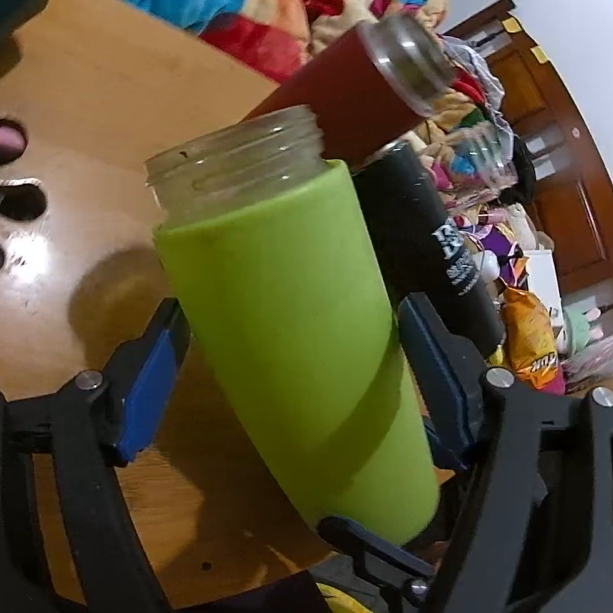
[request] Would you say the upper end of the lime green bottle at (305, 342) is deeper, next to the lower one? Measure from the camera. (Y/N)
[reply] N
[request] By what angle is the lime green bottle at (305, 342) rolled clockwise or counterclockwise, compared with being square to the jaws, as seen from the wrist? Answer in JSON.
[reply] {"direction": "CCW", "degrees": 20}
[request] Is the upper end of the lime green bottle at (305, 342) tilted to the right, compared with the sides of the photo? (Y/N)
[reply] N
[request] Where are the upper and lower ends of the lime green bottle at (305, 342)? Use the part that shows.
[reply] (224, 128) and (394, 546)
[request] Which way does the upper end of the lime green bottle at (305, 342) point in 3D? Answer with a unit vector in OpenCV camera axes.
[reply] [-0.33, -0.86, -0.40]
